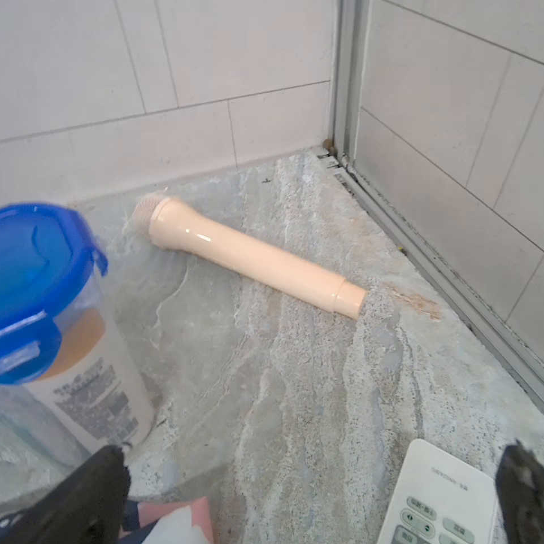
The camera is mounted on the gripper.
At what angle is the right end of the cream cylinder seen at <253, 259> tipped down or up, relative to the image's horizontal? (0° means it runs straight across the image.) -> 23 degrees down
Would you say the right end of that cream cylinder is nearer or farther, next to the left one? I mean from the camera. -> nearer
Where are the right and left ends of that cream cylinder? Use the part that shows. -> <363, 306> and <135, 208>
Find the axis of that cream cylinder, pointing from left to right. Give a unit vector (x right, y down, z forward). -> (0.88, 0.36, -0.32)
